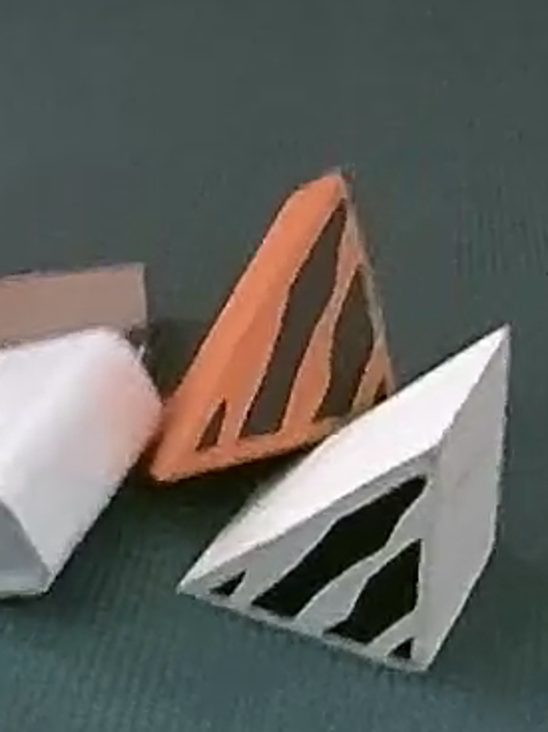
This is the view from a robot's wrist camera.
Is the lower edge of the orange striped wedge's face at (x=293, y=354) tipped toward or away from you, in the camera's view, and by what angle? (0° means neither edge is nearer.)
toward me by 2 degrees
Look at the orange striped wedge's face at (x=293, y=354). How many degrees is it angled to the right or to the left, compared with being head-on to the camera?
to the right by 13 degrees
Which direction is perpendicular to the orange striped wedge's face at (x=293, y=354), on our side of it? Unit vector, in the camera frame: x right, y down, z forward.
(0.21, -0.02, -0.98)
